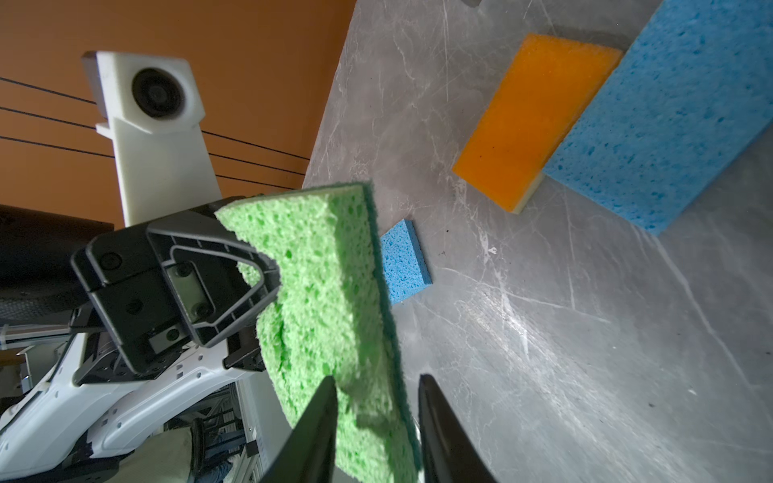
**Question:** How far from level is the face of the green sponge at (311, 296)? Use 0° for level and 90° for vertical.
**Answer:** 26°

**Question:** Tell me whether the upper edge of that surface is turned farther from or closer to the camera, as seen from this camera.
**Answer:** closer

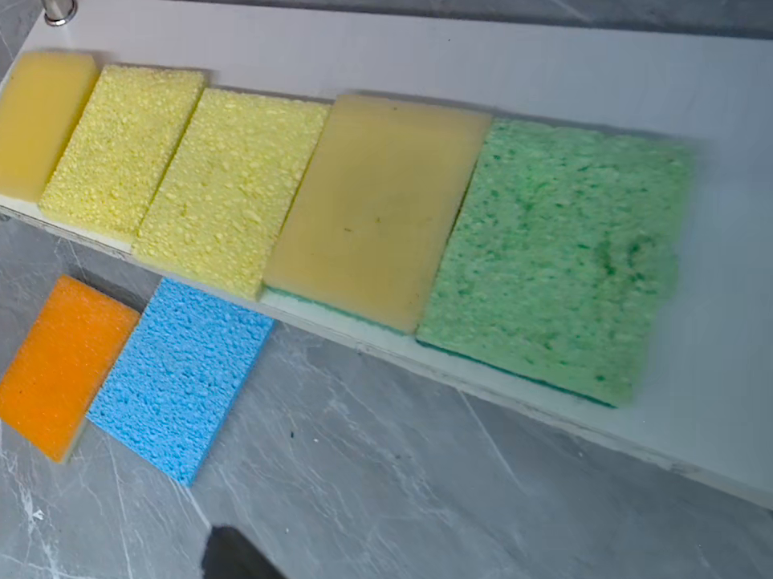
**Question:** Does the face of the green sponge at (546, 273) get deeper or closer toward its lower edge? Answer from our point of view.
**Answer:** closer

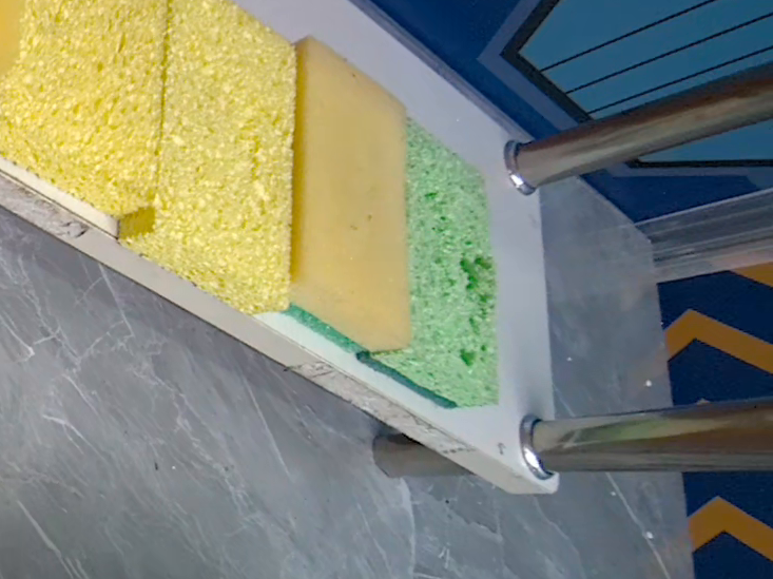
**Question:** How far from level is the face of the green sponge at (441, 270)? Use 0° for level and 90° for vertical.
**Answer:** 0°

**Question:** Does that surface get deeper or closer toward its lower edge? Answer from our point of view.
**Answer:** closer

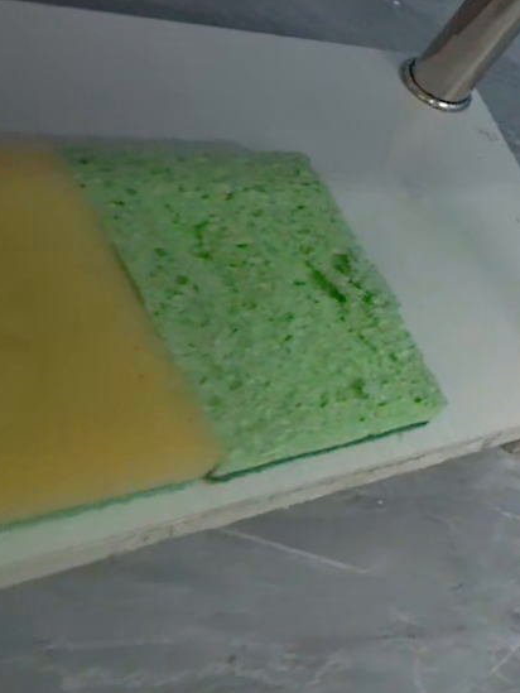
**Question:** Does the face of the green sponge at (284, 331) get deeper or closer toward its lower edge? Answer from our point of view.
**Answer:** closer

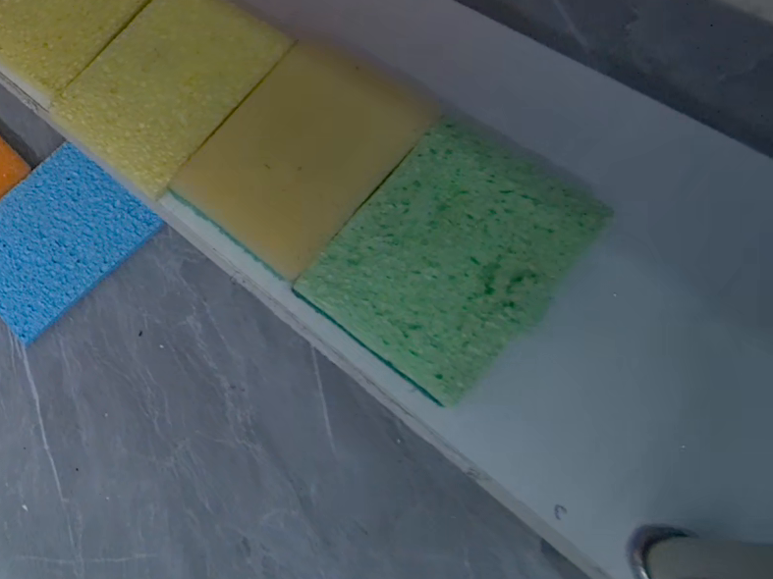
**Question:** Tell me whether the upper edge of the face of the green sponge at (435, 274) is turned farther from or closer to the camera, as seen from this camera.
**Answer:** farther

